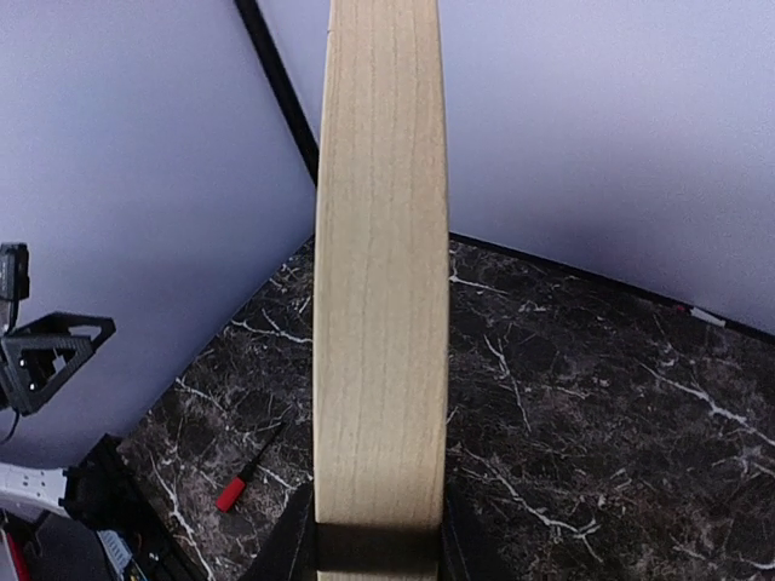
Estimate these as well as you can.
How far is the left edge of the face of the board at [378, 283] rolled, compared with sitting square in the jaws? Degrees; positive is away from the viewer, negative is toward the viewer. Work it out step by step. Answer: Normal (right, down, forward): (-0.02, -0.07, -1.00)
Line between the fingertips: (1.00, -0.01, 0.02)
Result: 2
